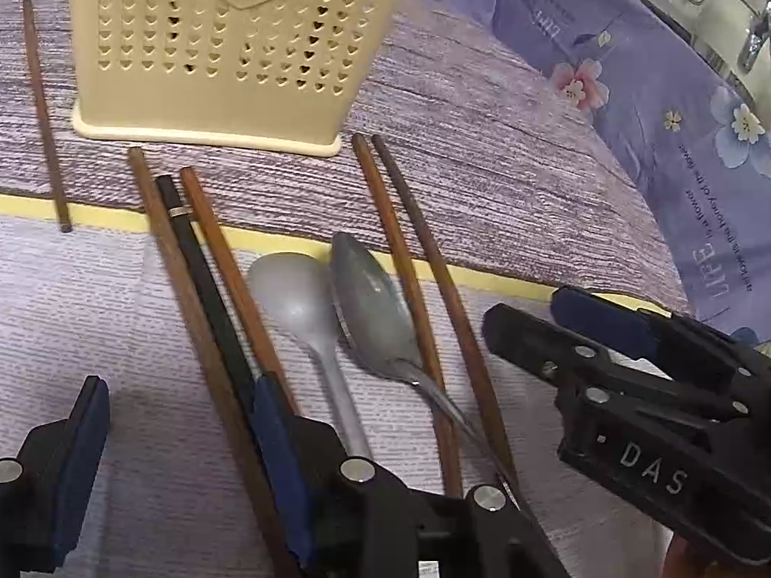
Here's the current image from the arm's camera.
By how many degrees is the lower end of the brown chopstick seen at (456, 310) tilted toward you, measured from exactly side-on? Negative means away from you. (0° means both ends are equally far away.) 27
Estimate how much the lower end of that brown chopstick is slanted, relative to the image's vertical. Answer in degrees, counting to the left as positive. -21
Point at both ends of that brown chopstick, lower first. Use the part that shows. (509, 494) and (374, 135)
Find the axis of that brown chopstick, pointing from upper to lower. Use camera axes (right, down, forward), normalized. [0.30, 0.83, -0.48]
